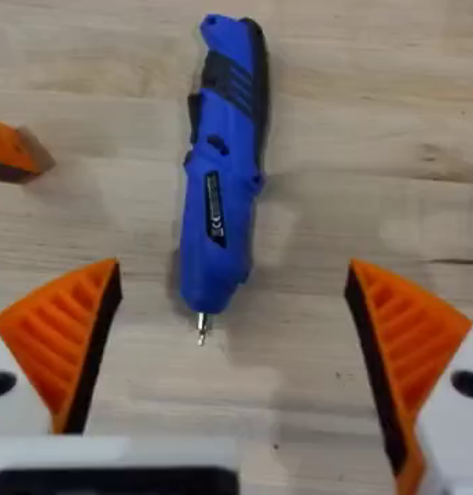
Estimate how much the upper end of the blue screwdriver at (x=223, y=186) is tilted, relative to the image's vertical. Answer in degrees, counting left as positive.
-5
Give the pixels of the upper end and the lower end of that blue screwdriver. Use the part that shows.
(x=238, y=16) and (x=209, y=345)
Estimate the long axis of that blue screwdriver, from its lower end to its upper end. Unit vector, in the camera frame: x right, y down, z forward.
(0.09, -1.00, -0.01)
